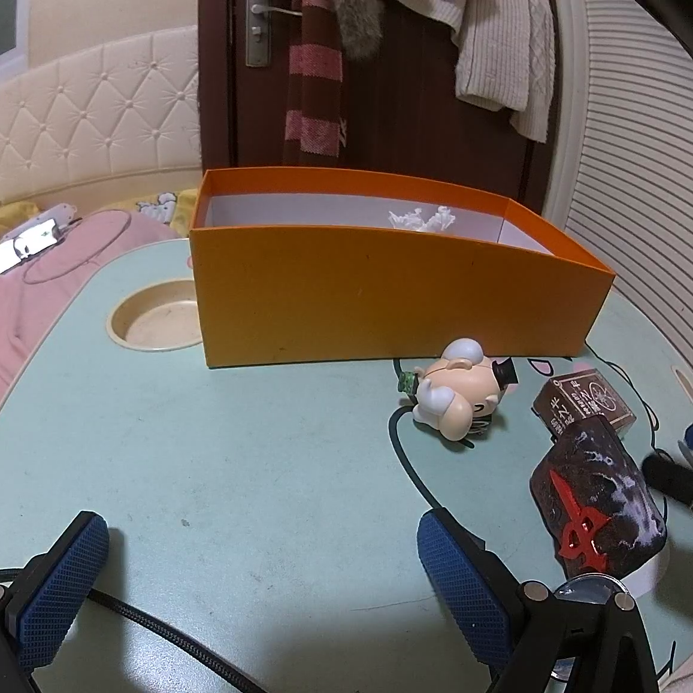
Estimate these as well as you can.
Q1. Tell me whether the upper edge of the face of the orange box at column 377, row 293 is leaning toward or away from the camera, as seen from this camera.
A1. toward

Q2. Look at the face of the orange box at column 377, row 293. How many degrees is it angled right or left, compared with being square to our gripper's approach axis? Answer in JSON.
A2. {"direction": "right", "degrees": 5}

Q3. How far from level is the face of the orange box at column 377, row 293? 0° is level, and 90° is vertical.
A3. 86°

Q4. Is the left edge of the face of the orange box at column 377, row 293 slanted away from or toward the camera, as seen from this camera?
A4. toward

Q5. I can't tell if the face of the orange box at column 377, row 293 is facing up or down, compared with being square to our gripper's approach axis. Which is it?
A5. down

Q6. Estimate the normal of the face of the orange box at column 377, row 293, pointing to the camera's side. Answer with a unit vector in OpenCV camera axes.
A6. (0.23, 0.63, -0.74)

